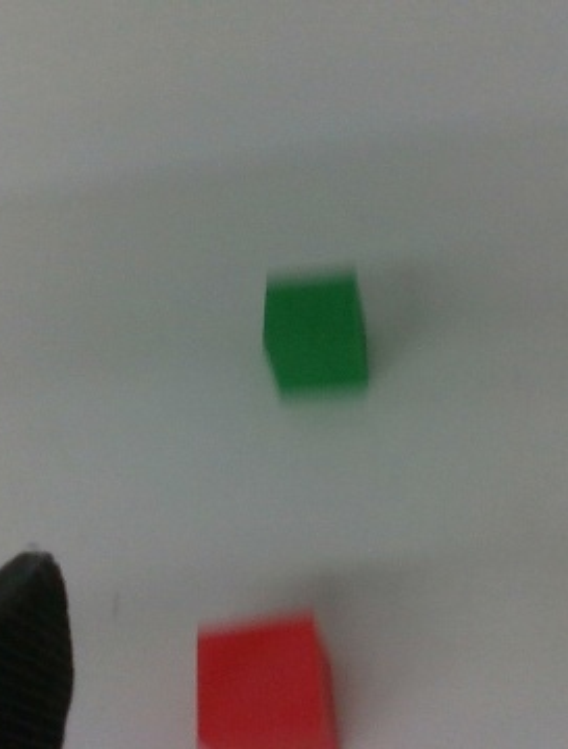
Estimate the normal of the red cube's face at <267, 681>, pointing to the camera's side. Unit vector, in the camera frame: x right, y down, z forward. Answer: (-0.15, -0.62, -0.77)
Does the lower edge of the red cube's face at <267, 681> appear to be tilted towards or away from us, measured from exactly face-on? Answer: Towards us
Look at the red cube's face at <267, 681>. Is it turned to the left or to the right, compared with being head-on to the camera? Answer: To the left
